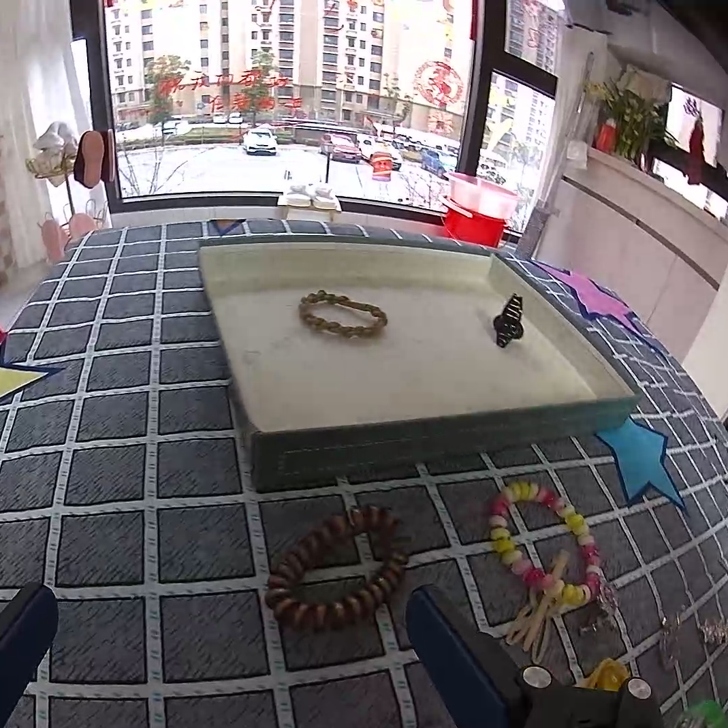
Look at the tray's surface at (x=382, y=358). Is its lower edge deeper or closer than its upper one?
Closer.

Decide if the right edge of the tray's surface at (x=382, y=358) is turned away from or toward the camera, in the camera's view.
Away from the camera.

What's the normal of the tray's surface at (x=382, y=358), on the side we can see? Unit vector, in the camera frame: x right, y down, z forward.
(0.21, -0.79, -0.58)

